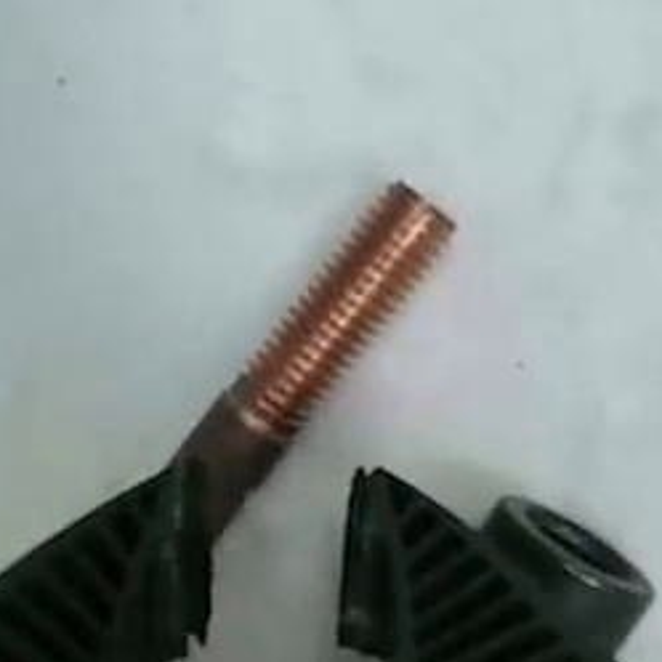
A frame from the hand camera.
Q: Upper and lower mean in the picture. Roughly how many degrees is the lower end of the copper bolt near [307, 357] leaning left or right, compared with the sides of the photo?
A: 39 degrees left
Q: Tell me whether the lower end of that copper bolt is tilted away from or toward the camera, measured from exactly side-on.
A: Away from the camera
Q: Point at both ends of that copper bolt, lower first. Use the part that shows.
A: [184, 510] and [430, 203]
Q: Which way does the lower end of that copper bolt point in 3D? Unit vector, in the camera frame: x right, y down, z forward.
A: x=-0.60, y=0.75, z=0.27
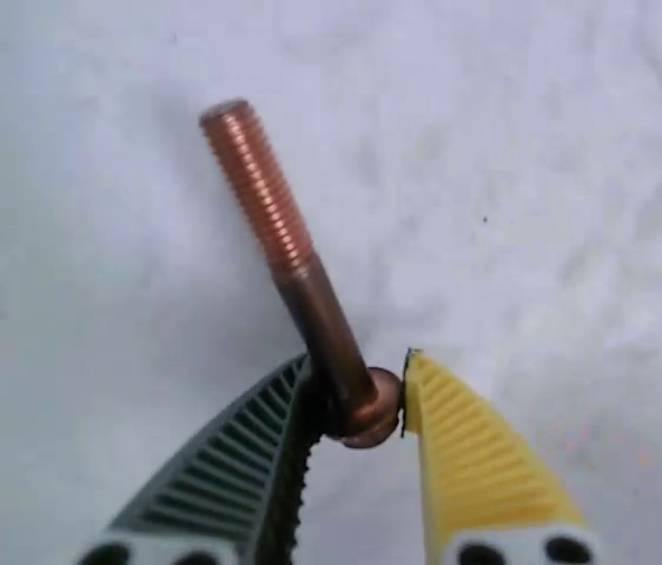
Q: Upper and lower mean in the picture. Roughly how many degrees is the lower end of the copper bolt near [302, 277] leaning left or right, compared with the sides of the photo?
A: 26 degrees right
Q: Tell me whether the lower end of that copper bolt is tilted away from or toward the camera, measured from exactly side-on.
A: Away from the camera
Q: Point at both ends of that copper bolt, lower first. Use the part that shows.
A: [383, 441] and [217, 105]
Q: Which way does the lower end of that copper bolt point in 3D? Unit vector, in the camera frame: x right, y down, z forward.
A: x=0.40, y=0.85, z=0.35
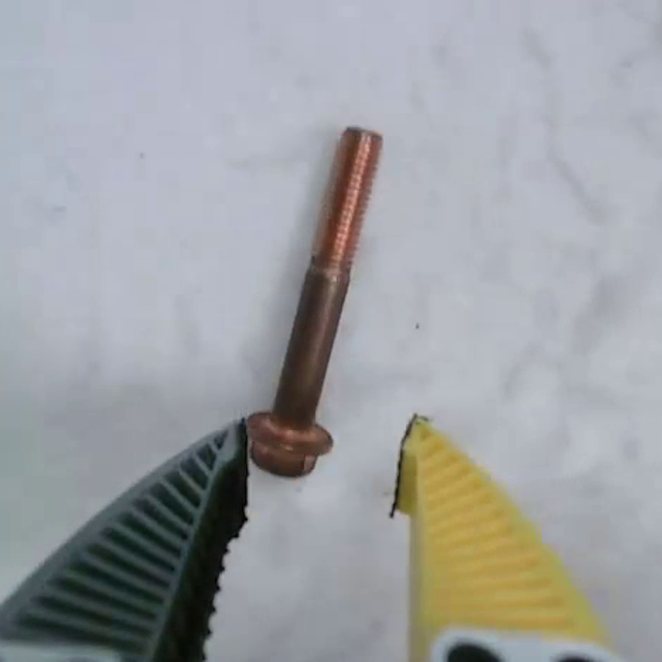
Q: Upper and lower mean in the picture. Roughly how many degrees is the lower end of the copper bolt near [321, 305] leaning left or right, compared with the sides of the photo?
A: 14 degrees left
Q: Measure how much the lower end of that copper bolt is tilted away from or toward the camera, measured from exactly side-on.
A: 7 degrees away from the camera
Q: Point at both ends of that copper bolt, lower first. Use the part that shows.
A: [277, 474] and [366, 130]
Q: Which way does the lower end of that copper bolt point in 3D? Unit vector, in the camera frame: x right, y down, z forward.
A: x=-0.25, y=0.96, z=0.14
